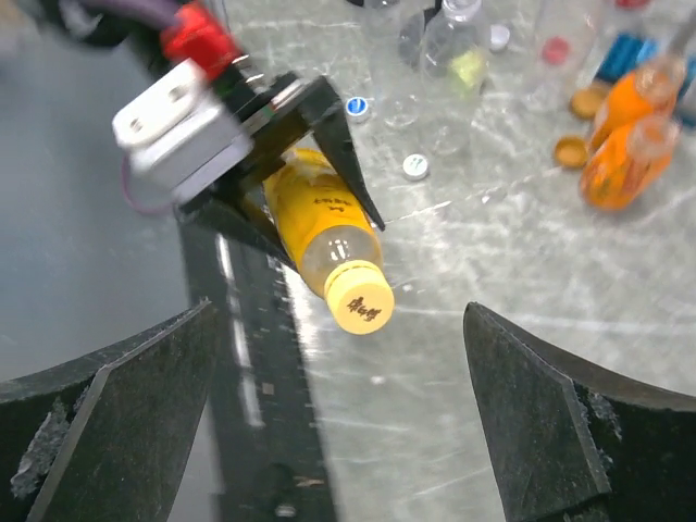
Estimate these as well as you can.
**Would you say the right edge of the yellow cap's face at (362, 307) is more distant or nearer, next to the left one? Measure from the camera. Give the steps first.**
Normal (right, down, forward): x=0.23, y=0.34, z=-0.91
Result: More distant.

